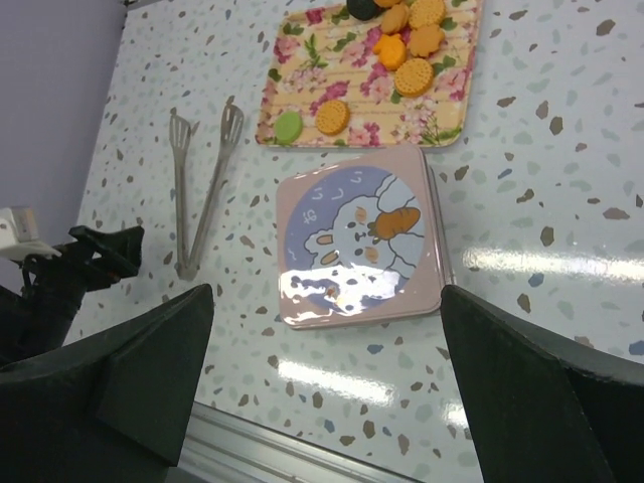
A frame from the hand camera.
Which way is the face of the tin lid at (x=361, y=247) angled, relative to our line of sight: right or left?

Left.

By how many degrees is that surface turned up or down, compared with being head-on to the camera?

14° up.

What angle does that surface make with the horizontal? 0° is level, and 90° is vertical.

3°.

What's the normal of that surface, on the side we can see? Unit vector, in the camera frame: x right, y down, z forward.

[-0.45, -0.24, -0.86]

